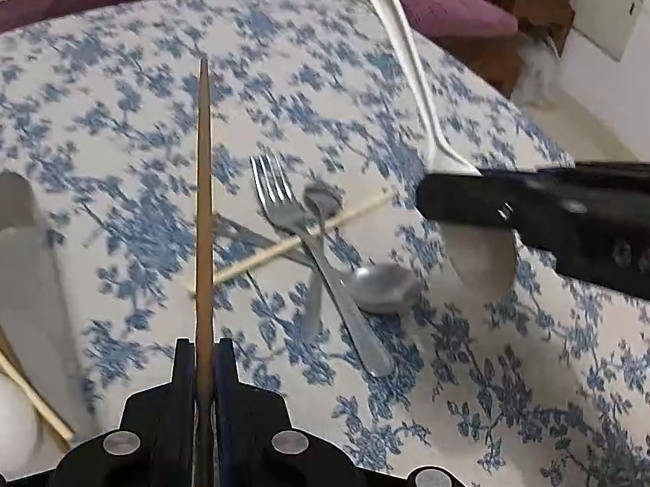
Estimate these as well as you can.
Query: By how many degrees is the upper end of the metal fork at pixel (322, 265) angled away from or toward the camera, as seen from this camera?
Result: Away from the camera by 30°
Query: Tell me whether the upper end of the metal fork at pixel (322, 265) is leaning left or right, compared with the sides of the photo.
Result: Left
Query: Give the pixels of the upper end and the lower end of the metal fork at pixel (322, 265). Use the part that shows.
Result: (251, 157) and (388, 376)
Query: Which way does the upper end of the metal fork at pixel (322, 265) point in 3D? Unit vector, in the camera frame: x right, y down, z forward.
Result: x=-0.48, y=-0.73, z=0.49
